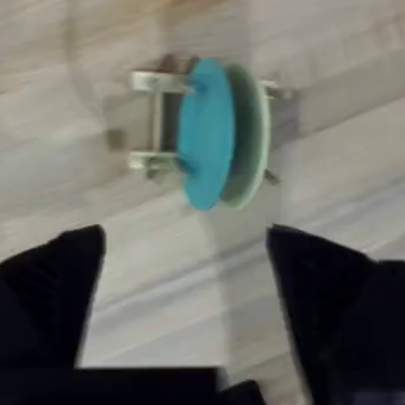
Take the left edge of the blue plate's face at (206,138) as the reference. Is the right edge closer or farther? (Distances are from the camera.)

Closer

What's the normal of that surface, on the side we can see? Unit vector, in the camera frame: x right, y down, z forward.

x=-0.93, y=0.00, z=-0.36

